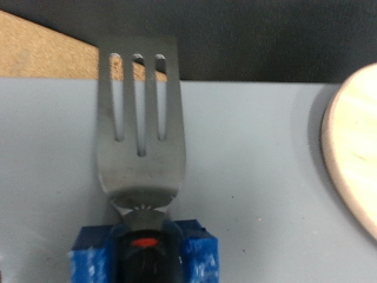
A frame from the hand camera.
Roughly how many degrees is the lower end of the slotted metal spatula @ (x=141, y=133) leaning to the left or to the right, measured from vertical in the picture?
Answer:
1° to the right
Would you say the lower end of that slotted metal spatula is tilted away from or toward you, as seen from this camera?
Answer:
toward me
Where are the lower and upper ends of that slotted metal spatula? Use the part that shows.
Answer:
(x=142, y=229) and (x=139, y=37)
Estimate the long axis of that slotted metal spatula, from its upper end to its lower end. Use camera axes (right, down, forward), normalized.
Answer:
x=0.06, y=0.94, z=-0.34
